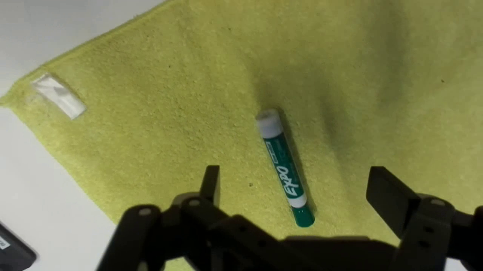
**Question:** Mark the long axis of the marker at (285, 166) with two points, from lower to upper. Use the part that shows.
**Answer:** (306, 227) and (264, 110)

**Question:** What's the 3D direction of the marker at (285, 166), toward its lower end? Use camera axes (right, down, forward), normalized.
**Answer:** [0.35, 0.85, 0.40]

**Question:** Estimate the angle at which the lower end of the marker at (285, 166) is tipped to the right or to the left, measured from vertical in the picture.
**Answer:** To the right by 20°

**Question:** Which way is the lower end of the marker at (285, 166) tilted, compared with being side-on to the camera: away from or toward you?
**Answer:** Away from me

